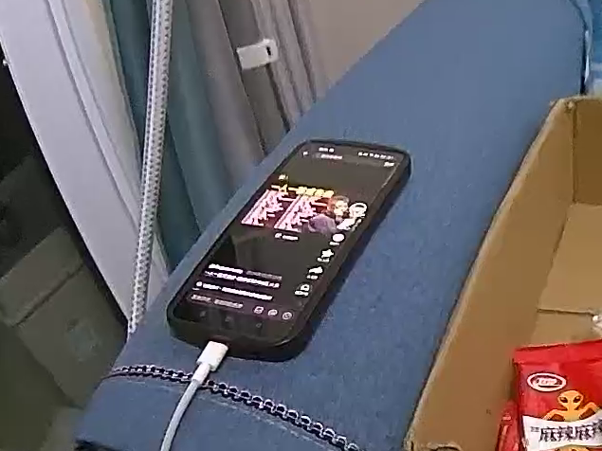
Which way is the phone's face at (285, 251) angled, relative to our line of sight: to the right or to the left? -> left
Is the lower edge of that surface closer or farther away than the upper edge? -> closer
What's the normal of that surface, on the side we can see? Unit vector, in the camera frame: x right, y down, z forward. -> [-0.16, -0.79, -0.59]
